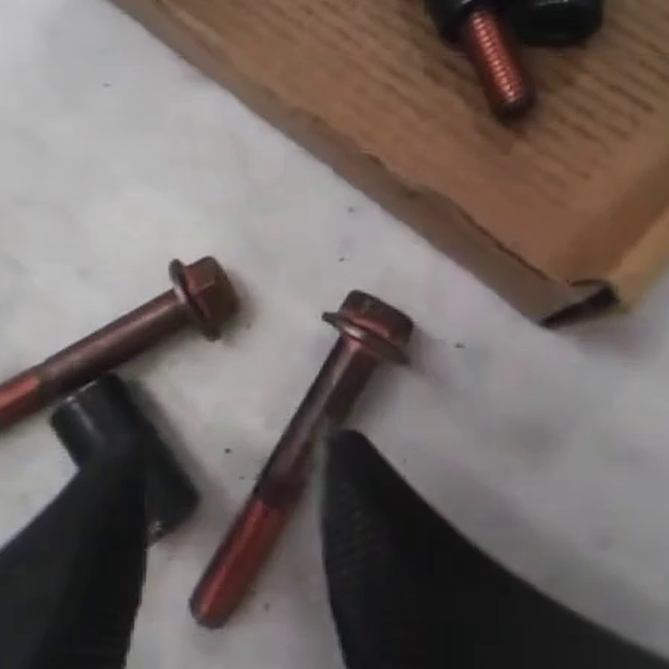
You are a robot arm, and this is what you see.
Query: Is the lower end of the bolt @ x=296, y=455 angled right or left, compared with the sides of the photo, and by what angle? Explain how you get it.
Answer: Ends: lower x=201, y=624; upper x=383, y=302
Result: left by 29°
